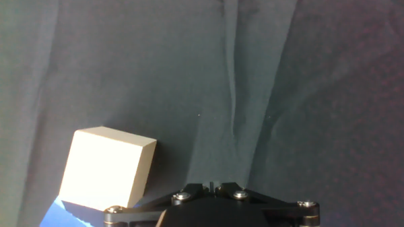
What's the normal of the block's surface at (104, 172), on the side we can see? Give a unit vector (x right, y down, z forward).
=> (-0.04, 0.00, -1.00)
